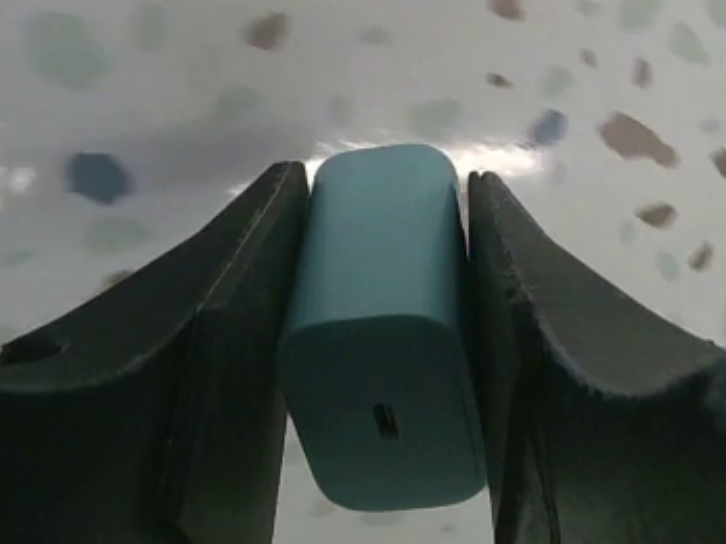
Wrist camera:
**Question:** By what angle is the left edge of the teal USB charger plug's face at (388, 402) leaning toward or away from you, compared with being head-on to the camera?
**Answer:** away by 3 deg

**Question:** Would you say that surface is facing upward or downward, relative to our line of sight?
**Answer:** down

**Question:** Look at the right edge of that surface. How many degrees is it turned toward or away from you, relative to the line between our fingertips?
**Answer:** toward by 1 deg

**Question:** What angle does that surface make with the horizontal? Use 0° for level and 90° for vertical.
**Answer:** 26 deg

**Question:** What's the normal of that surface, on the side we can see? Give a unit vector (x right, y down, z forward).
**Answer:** x=-0.07, y=0.62, z=-0.78

